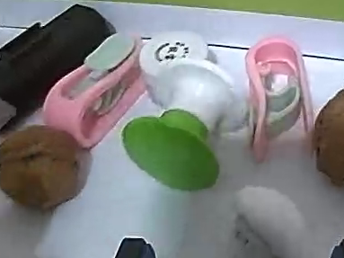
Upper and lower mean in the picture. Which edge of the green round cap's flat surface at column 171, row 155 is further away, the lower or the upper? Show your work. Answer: Normal (right, down, forward): x=-0.40, y=0.68, z=-0.61
Result: Lower.
